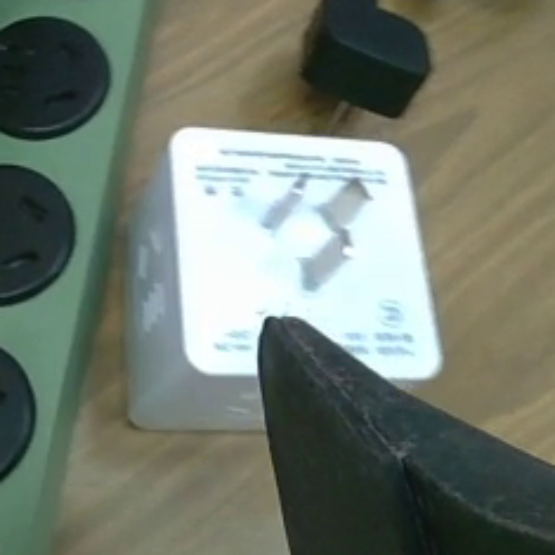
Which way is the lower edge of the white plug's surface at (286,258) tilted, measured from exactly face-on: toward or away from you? toward
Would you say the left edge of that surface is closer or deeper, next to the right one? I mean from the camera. closer
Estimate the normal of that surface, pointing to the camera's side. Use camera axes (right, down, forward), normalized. [0.35, -0.30, -0.89]
